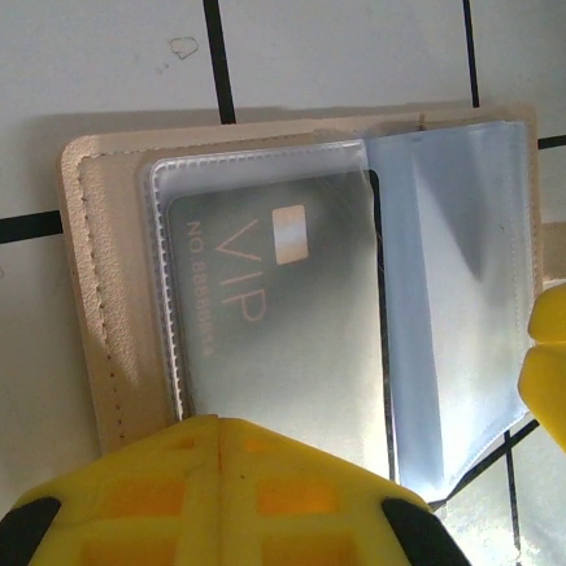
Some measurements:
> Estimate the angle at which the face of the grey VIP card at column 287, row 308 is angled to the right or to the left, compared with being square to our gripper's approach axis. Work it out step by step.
Normal (right, down, forward): [0.71, 0.06, -0.70]
Fingers: [-0.13, -0.49, 0.86]
Result: to the right by 39°
